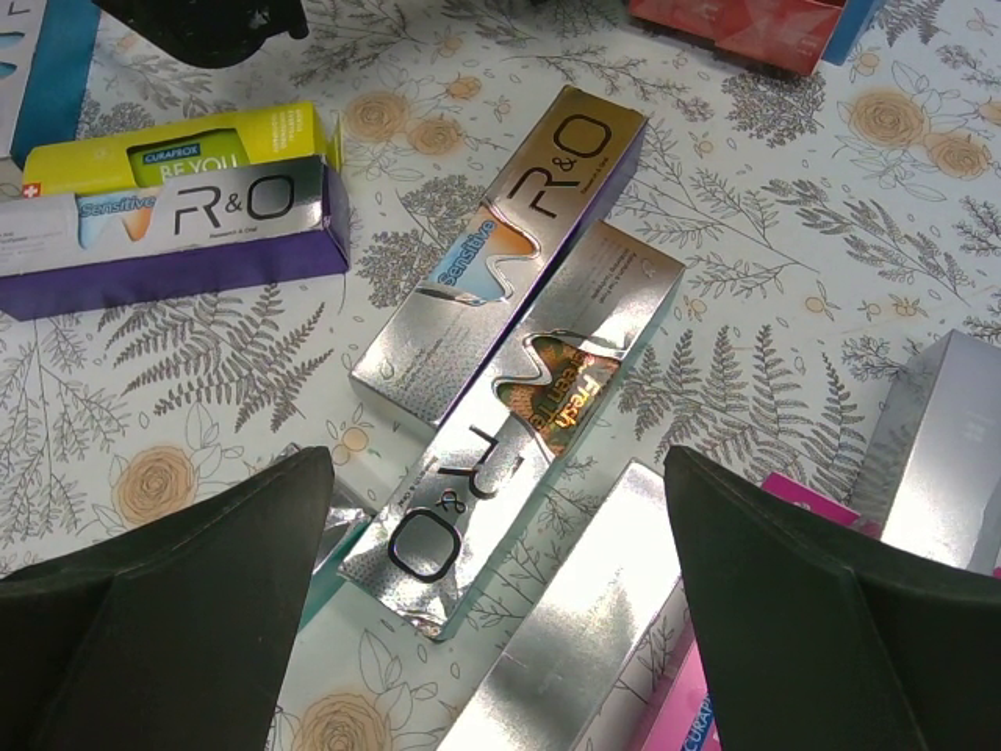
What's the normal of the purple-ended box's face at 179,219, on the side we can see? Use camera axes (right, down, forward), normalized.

(-0.09, -0.35, -0.93)

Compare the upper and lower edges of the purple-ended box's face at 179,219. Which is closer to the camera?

lower

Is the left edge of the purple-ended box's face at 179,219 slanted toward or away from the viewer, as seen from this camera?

away

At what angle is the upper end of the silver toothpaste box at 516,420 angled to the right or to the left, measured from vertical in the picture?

34 deg right

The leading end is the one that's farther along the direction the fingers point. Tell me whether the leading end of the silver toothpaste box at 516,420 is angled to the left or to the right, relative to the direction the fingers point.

right

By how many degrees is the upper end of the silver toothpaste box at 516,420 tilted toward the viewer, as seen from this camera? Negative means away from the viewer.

-16

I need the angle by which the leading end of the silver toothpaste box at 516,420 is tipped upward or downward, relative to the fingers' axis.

21 deg up

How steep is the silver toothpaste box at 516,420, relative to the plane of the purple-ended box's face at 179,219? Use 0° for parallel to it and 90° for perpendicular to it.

2 deg

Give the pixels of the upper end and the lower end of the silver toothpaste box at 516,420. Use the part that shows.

639,236 and 390,609

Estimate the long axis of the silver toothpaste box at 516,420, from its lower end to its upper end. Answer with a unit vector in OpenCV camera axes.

(0.55, -0.79, 0.28)

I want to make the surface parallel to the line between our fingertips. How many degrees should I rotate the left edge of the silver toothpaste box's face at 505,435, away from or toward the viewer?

turn it 4 deg toward the viewer

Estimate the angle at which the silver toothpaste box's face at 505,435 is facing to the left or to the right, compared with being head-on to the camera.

4 deg left

